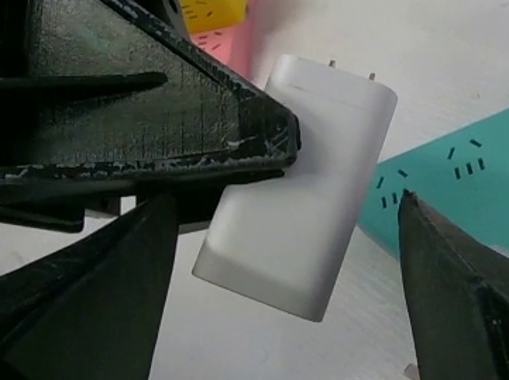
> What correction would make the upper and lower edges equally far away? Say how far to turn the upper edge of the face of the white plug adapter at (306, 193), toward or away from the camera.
Turn it toward the camera by 8°.
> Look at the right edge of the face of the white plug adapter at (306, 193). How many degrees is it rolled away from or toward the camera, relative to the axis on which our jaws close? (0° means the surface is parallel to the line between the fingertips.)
Away by 1°.
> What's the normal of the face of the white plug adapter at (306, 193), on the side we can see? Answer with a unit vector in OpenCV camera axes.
[-0.09, -0.15, -0.98]
